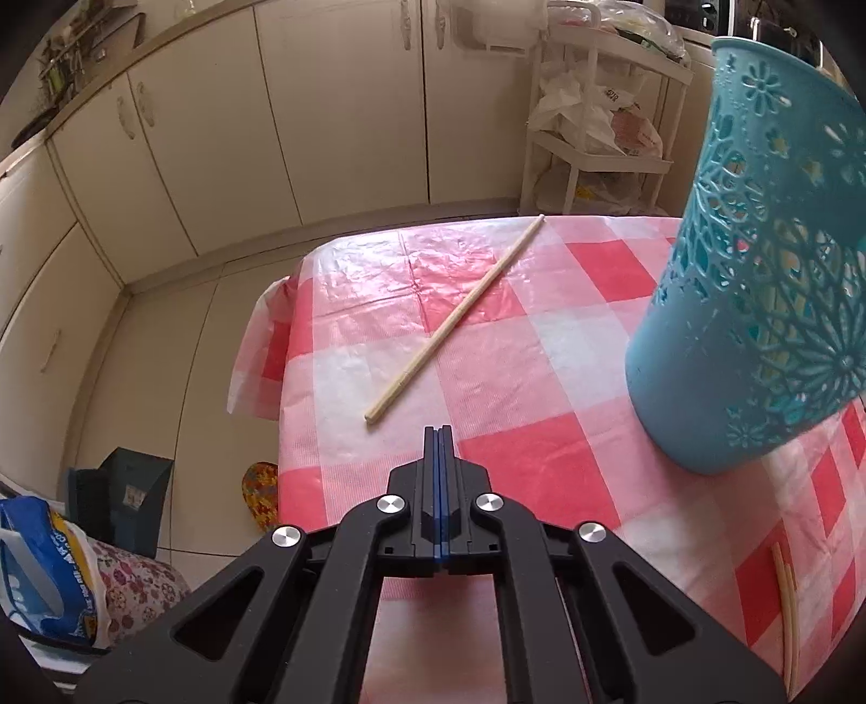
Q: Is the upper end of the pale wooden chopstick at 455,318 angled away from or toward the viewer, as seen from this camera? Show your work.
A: Ends: upper 543,215; lower 366,422
Axis, lower to upper (right, down, forward): [0.57, -0.67, 0.48]
Result: away
